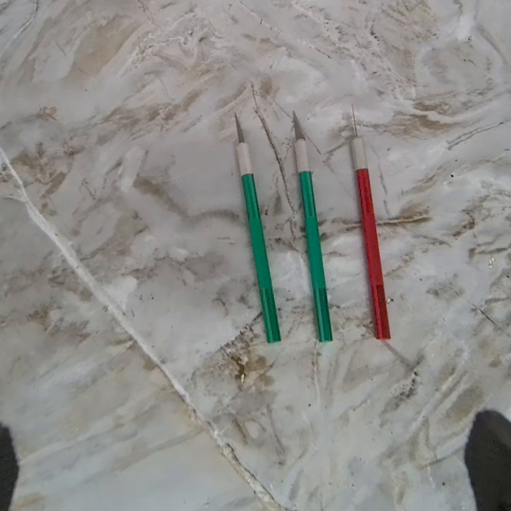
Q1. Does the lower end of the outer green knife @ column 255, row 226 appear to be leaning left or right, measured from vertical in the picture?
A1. Right.

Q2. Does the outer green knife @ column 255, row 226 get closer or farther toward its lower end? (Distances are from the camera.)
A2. Closer.

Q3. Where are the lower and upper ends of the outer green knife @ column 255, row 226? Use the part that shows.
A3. column 274, row 342 and column 237, row 115

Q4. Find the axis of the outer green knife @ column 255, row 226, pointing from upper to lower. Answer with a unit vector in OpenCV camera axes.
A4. x=0.17, y=0.96, z=-0.22

